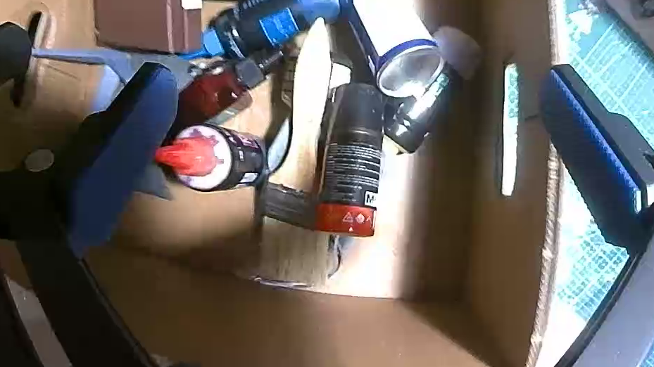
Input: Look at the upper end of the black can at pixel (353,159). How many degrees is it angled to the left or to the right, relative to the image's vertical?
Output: 6° right
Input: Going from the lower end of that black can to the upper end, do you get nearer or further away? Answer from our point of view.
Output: Further away
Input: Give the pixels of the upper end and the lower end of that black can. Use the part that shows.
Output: (361,83) and (344,235)
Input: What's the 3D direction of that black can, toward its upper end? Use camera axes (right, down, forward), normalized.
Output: x=0.13, y=-0.97, z=0.19
